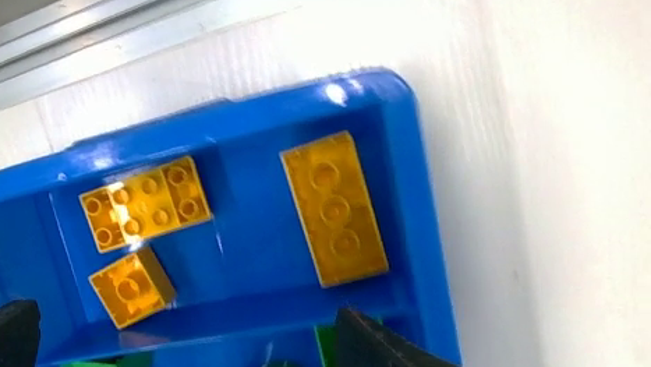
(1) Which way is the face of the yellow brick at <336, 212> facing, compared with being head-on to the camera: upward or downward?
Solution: Down.
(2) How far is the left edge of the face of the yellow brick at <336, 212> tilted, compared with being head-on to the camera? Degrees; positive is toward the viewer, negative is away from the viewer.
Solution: -7
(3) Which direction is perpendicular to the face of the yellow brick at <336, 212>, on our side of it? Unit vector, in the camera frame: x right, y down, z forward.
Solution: [-0.15, 0.09, -0.99]
